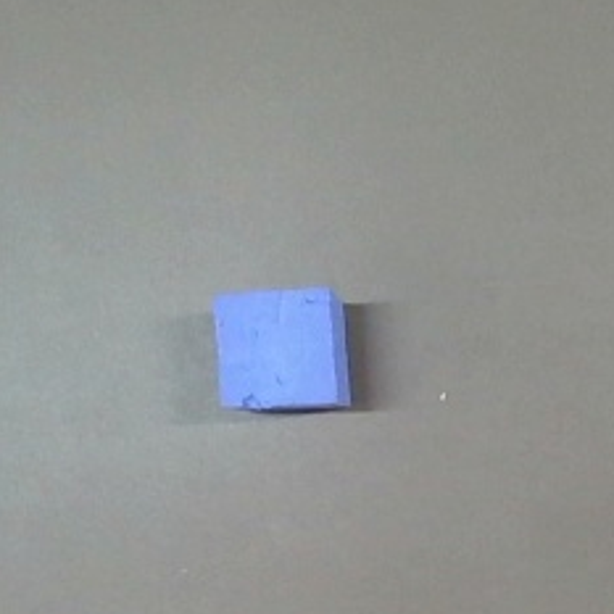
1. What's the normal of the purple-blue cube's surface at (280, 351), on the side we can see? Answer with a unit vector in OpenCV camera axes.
[-0.16, -0.14, -0.98]
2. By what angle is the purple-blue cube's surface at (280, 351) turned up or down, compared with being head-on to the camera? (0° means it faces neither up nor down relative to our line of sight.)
up by 6 degrees
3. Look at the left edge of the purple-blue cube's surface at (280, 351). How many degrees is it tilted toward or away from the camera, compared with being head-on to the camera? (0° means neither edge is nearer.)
away by 11 degrees
